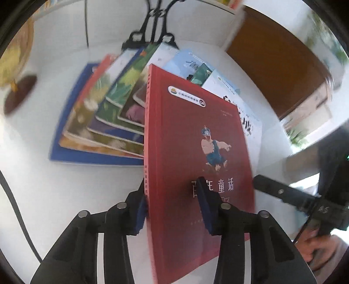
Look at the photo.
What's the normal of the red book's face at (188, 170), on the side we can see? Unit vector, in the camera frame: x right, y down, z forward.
x=0.52, y=-0.29, z=-0.80
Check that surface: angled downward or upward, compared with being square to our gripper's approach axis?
up
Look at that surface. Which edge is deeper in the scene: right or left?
right
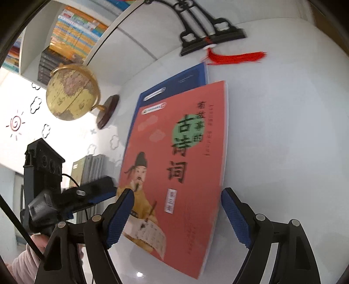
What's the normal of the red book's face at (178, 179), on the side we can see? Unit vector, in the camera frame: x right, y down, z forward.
x=-0.60, y=-0.36, z=-0.71
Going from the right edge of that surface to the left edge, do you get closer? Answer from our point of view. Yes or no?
no
